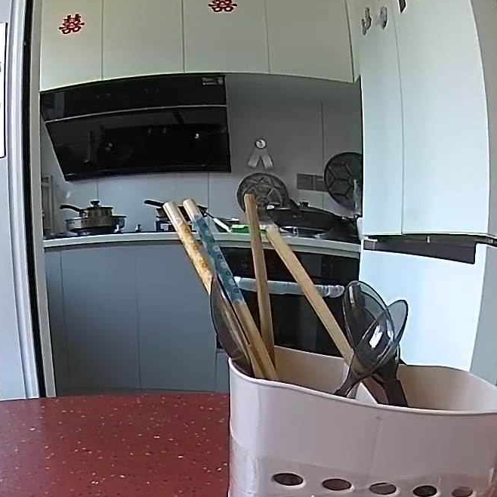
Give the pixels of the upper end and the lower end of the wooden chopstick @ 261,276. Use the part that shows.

249,192 and 269,360

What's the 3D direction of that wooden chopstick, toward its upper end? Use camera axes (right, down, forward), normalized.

(-0.09, -0.88, 0.47)

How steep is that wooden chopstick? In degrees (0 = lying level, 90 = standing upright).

61°

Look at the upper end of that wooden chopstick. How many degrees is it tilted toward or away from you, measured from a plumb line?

away from me by 28°

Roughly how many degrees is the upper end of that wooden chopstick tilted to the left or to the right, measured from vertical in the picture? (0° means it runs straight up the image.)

to the left by 7°

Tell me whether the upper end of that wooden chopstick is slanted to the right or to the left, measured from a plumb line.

to the left

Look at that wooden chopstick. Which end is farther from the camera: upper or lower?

the upper end

